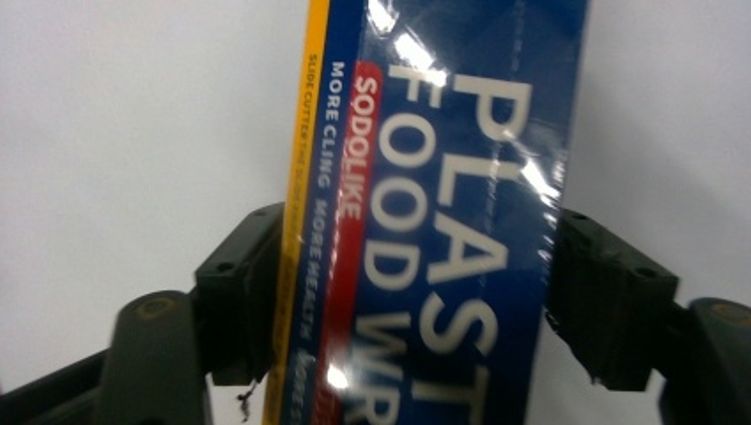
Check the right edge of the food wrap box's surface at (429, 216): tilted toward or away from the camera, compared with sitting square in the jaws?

toward

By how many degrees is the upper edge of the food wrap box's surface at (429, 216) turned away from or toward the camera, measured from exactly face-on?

toward by 2 degrees

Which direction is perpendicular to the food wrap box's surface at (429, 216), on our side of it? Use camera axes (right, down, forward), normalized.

[-0.14, 0.03, -0.99]

